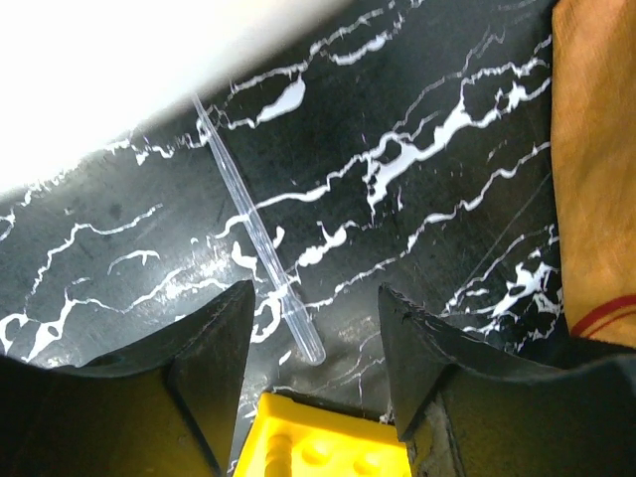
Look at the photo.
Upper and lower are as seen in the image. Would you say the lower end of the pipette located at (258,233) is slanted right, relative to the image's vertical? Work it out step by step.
Ends: lower (319,364); upper (193,94)
Result: Yes.
